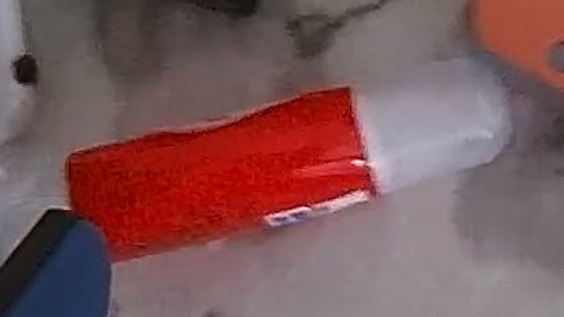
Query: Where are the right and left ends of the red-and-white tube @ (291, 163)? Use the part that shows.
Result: (510, 101) and (72, 216)
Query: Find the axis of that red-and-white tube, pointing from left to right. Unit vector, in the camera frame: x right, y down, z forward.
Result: [0.96, -0.26, -0.11]
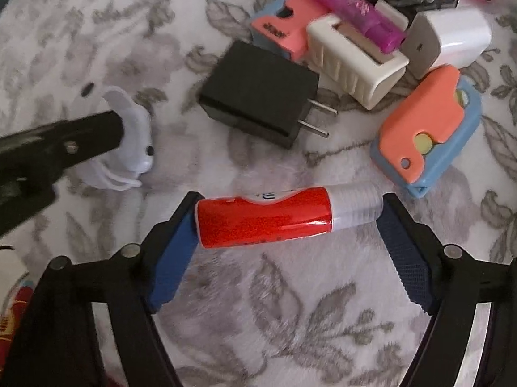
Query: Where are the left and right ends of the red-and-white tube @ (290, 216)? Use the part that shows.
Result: (196, 226) and (383, 198)
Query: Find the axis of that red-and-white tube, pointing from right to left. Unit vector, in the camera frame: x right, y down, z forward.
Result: [-0.99, 0.12, -0.04]
